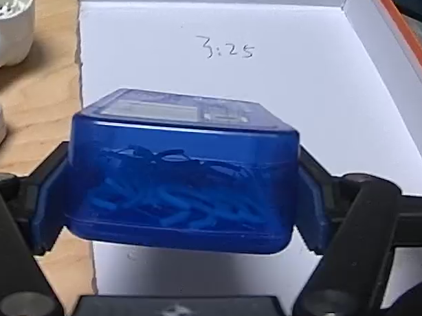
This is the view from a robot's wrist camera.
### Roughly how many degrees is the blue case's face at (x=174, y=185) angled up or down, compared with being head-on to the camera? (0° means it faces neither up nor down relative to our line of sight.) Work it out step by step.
Normal (right, down, forward): (0.02, 0.09, -1.00)
Result: 8° down

